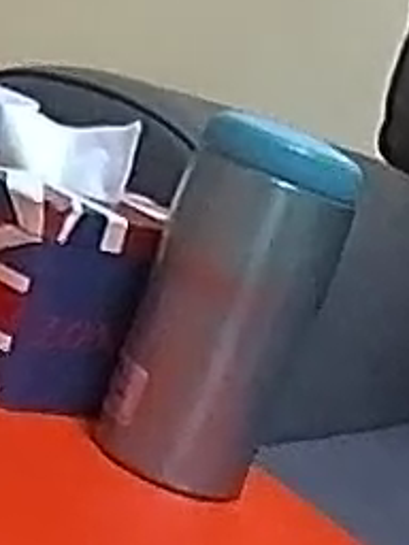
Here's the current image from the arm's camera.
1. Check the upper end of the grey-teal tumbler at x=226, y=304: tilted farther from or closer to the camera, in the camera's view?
Closer.
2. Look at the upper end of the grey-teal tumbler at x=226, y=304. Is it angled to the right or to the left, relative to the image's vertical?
Right.
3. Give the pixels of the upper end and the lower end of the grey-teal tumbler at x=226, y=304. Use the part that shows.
x=290, y=127 and x=159, y=483
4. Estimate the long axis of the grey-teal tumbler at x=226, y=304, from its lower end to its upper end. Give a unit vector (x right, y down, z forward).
(0.34, -0.93, -0.16)
